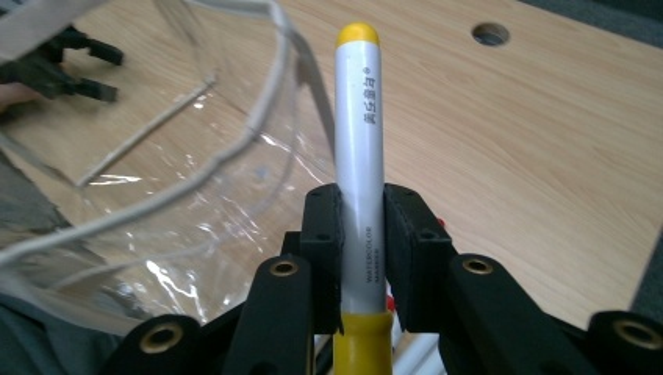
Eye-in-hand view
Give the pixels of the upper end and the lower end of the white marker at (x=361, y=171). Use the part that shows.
(x=357, y=23) and (x=365, y=313)
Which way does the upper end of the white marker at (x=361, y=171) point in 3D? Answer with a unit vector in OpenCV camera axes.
[-0.01, -0.98, 0.21]
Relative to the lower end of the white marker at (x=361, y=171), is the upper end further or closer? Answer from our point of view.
further
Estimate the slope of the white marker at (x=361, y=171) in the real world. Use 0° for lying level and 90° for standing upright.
17 degrees
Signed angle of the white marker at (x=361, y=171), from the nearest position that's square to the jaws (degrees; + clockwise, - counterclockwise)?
-1
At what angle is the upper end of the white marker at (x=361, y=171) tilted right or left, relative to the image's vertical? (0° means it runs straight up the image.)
2 degrees left
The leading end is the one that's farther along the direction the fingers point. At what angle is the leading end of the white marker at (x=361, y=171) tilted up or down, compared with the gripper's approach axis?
60 degrees up
